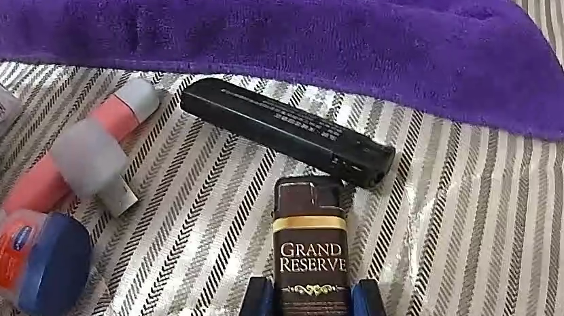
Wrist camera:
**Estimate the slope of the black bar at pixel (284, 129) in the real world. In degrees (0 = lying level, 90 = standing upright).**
0 degrees.

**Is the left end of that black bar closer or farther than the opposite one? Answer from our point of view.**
Farther.

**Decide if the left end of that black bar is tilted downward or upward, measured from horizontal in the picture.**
Up.

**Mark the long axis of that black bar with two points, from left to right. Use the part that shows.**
(181, 87) and (387, 174)

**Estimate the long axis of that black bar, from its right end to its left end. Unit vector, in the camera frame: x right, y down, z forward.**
(-0.87, -0.39, 0.30)

